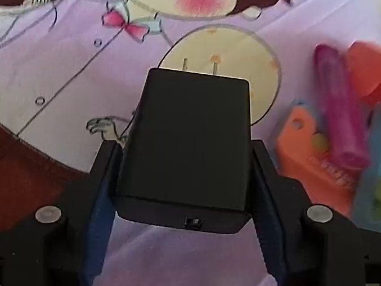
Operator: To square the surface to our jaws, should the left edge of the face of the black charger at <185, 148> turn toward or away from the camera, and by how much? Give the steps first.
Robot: Normal (right, down, forward): x=0.10, y=-0.48, z=-0.87
Line between the fingertips: x=1.00, y=0.00, z=0.05
Result: turn it away from the camera by 3 degrees
